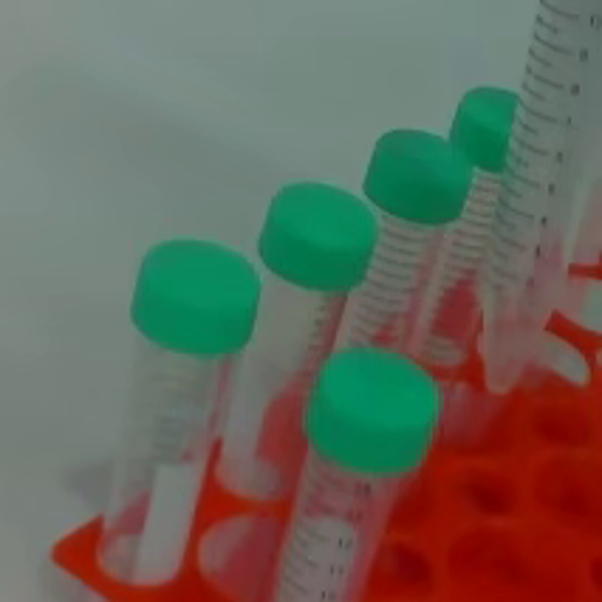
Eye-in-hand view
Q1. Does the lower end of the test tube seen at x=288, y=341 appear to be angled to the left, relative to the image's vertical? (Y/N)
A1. Y

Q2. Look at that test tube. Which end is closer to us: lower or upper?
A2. Upper

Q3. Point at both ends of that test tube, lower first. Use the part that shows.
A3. x=243, y=496 and x=333, y=187

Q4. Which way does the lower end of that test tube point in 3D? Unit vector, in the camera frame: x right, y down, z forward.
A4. (-0.23, 0.79, 0.58)

